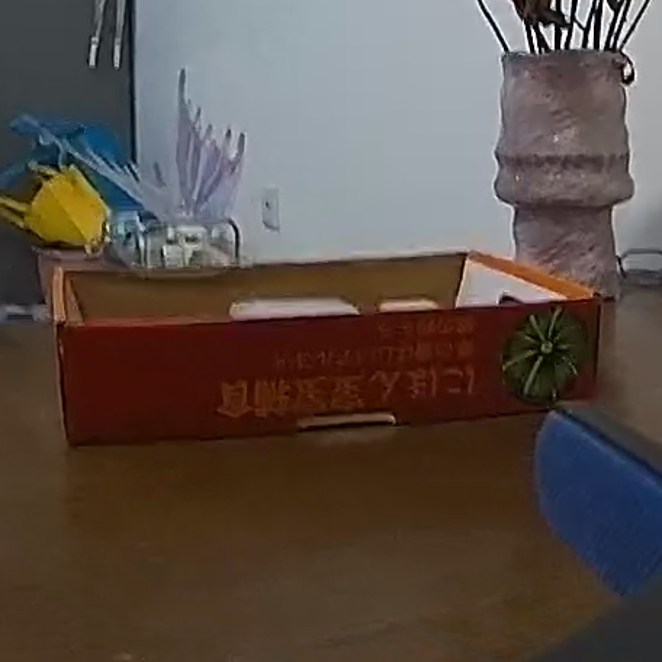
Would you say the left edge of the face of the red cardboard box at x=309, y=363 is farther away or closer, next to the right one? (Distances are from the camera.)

closer

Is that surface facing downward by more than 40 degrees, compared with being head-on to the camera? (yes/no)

no

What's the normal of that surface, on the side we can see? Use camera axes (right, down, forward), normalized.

(0.25, 0.23, -0.94)

